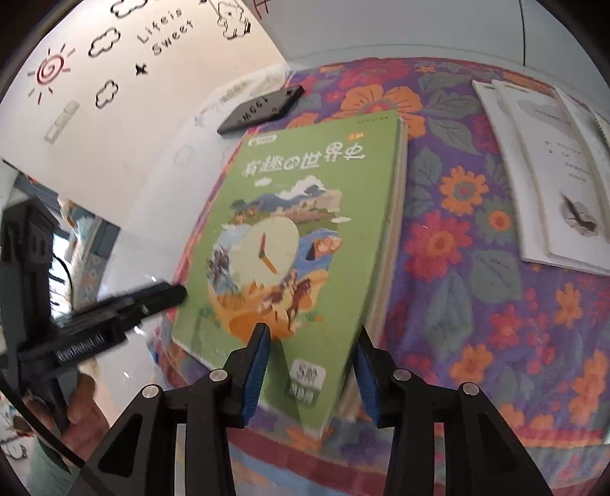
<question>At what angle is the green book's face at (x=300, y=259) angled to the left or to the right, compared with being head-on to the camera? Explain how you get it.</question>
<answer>Normal (right, down, forward): (-0.46, -0.40, -0.79)
Result: 31 degrees left</answer>
